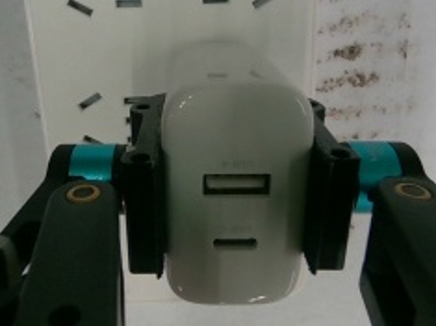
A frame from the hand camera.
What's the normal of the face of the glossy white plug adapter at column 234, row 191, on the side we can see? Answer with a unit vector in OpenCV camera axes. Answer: (0.10, 0.40, -0.91)
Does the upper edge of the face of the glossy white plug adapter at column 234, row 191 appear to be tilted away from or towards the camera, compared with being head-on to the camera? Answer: Towards
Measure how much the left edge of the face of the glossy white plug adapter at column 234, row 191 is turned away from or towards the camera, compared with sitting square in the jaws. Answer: 0 degrees
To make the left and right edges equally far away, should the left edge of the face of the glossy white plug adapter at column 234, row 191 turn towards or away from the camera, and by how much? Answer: Turn it 9 degrees away from the camera
